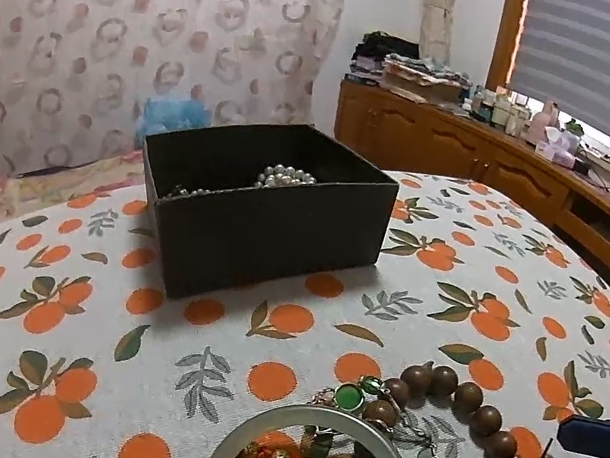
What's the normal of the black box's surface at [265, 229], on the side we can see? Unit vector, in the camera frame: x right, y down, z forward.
[0.40, 0.51, -0.76]

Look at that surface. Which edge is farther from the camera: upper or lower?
Lower.

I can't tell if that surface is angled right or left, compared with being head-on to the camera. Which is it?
Right.

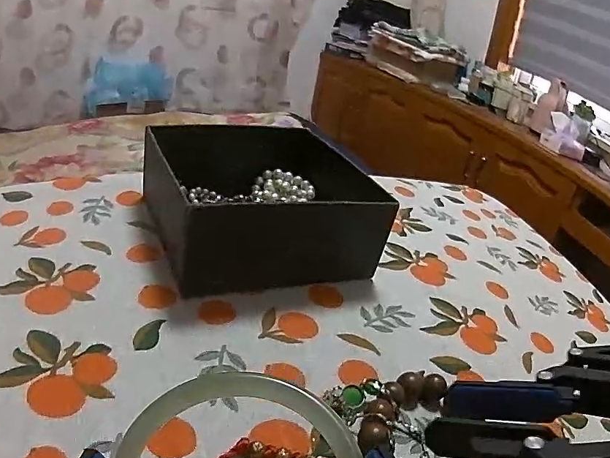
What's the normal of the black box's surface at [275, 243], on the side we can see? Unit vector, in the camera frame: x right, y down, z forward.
[0.42, 0.54, -0.73]

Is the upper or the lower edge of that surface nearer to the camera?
Upper.

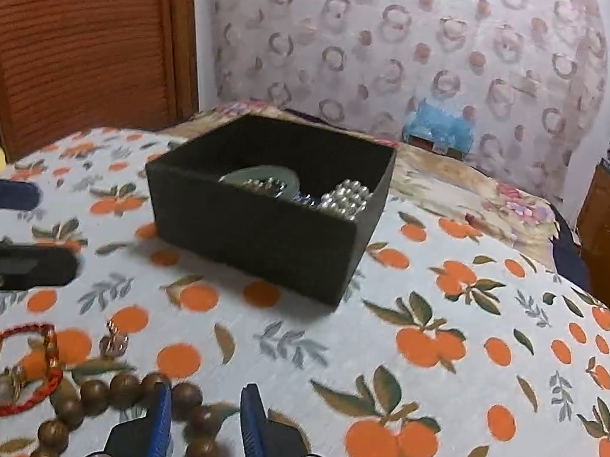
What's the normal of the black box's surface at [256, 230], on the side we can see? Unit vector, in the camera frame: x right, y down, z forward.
[-0.38, 0.49, -0.79]

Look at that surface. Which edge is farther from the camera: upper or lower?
Lower.

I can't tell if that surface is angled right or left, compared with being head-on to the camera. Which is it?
Left.

